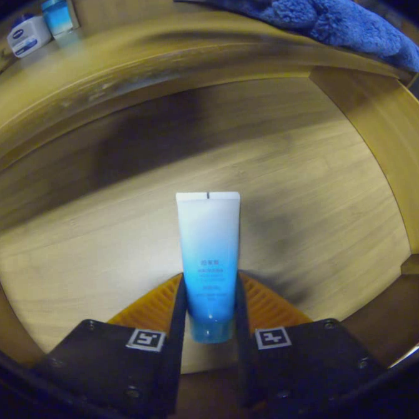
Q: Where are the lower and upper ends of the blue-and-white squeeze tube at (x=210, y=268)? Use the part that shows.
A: (x=212, y=343) and (x=208, y=191)
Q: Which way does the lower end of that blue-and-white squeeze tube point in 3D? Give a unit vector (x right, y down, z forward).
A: x=0.02, y=1.00, z=0.07
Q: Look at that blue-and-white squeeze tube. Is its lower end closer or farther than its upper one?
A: Farther.
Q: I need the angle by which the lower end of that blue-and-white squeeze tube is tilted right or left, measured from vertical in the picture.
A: Right by 1°.
